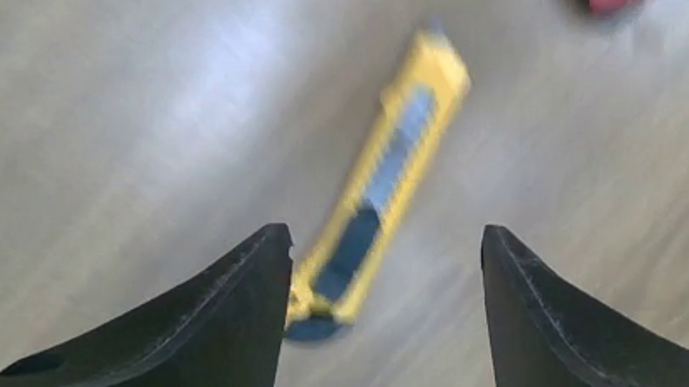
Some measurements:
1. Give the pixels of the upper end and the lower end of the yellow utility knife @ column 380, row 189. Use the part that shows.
column 455, row 38 and column 303, row 345
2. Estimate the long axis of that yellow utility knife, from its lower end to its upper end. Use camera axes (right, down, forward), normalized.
[0.42, -0.88, -0.22]
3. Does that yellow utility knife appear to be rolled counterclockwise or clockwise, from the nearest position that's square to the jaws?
clockwise
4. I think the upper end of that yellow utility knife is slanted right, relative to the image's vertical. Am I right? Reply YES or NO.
YES
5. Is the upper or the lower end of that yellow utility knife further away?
lower
